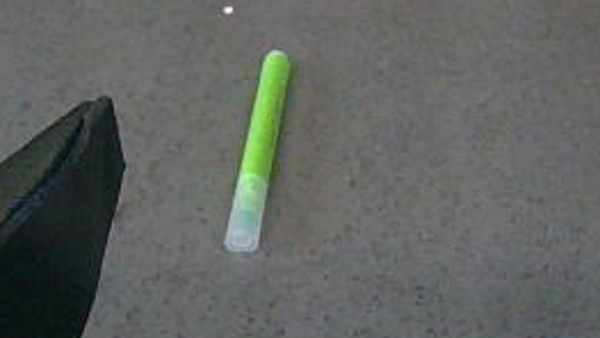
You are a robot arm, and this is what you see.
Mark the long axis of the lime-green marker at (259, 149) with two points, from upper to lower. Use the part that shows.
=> (279, 51) and (238, 252)
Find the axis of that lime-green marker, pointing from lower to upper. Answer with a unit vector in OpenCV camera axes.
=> [0.10, -0.72, 0.69]
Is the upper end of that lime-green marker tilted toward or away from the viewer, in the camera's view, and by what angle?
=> 45 degrees away
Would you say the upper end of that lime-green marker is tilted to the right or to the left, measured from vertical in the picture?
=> right
